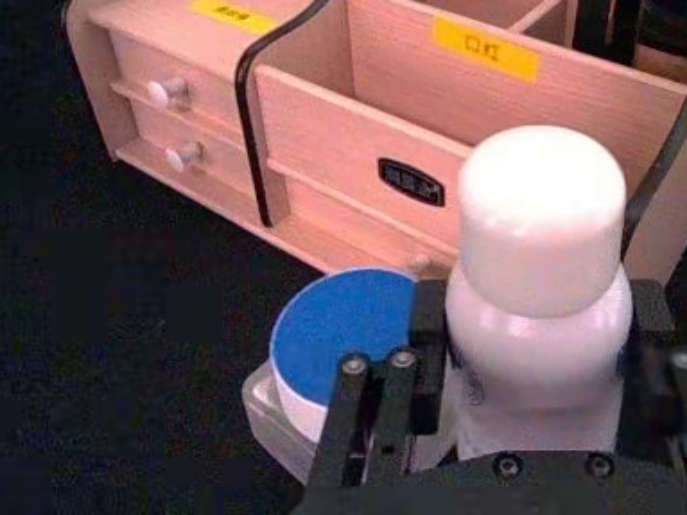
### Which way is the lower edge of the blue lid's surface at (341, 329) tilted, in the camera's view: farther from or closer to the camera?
Closer to the camera

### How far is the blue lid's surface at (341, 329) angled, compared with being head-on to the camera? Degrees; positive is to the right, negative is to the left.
-9

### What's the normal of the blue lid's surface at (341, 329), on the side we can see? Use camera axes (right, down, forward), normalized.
x=-0.12, y=-0.71, z=-0.69

